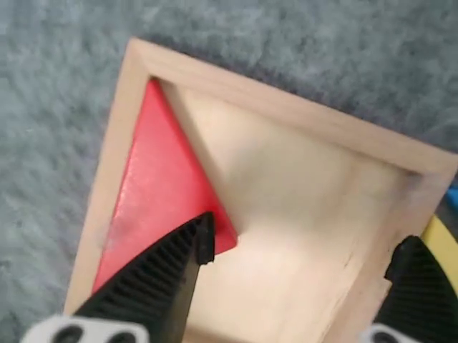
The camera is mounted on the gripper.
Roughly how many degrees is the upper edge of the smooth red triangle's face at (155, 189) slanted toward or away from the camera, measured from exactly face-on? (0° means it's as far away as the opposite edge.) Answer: Toward the camera by 21 degrees
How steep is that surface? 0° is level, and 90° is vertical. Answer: 2 degrees
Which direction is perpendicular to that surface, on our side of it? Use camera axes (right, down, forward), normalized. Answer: x=-0.05, y=0.29, z=-0.95
